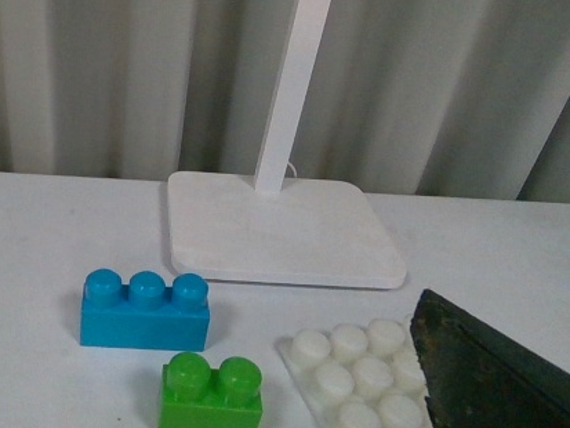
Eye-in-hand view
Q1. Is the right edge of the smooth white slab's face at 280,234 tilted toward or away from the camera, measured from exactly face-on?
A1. away

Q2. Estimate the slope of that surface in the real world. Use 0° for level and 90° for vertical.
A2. 1°

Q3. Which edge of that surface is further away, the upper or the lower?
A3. upper

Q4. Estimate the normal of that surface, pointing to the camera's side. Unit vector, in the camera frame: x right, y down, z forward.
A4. [0.21, -0.83, -0.52]

